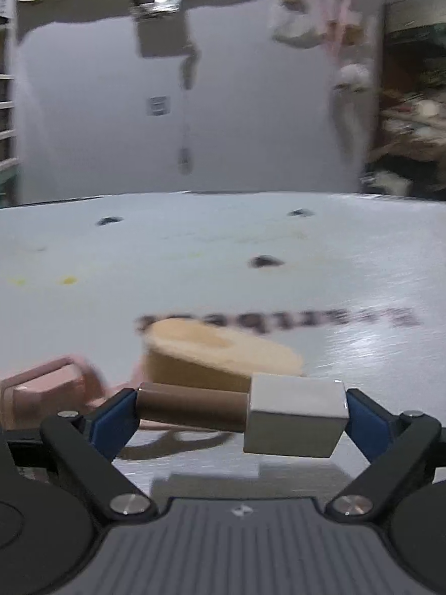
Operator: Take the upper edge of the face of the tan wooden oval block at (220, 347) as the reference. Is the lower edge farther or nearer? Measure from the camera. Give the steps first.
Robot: Normal (right, down, forward): x=0.20, y=-0.86, z=-0.47
Result: Nearer.
